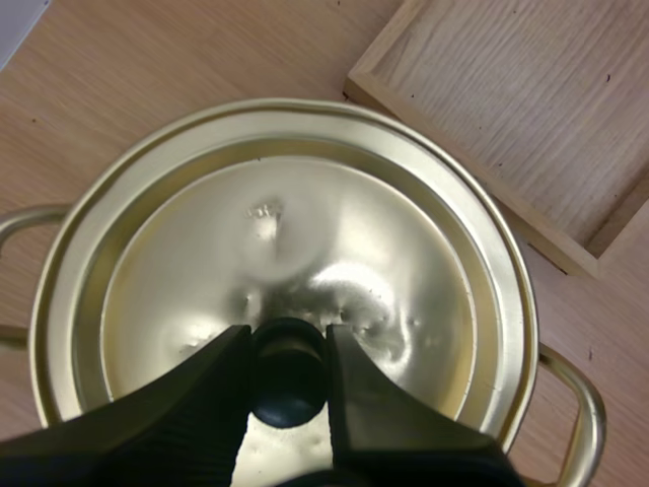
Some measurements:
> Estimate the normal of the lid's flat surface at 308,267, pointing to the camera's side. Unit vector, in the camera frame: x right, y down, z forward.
[0.03, 0.07, -1.00]
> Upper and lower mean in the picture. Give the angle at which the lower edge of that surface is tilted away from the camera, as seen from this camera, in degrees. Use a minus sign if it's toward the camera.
8
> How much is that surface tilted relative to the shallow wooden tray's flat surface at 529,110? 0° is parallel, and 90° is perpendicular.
1 deg
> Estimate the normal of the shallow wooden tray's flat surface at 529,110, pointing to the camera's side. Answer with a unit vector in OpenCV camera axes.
[0.01, 0.08, -1.00]
